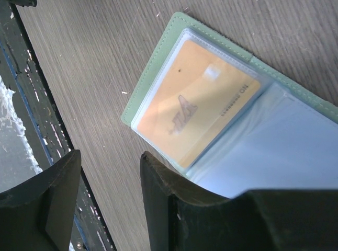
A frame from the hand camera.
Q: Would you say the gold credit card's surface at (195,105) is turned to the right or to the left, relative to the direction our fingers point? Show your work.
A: Normal (right, down, forward): x=-0.41, y=0.35, z=-0.84
Fingers: x=-0.16, y=-0.76, z=0.63
Result: To the left.
